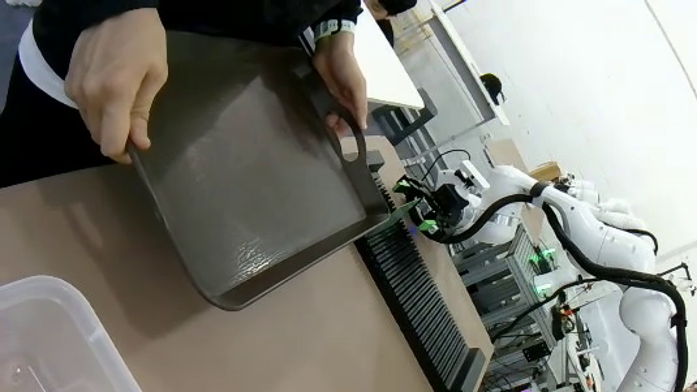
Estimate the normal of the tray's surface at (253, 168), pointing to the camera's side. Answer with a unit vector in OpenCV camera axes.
(0.78, -0.35, -0.51)
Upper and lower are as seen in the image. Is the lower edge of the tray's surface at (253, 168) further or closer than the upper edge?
closer
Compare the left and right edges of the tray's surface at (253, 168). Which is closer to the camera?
the left edge
